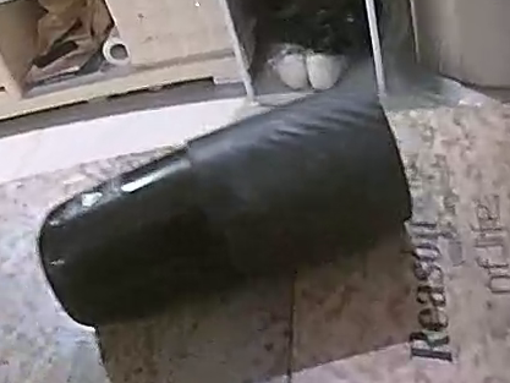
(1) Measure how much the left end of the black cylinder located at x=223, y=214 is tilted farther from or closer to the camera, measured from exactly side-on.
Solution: farther by 8 deg
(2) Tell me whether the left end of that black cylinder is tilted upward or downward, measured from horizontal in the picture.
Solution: down
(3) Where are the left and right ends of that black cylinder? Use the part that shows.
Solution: x=48, y=282 and x=401, y=157
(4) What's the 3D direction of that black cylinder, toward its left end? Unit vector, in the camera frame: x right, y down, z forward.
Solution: x=-0.94, y=0.33, z=0.08
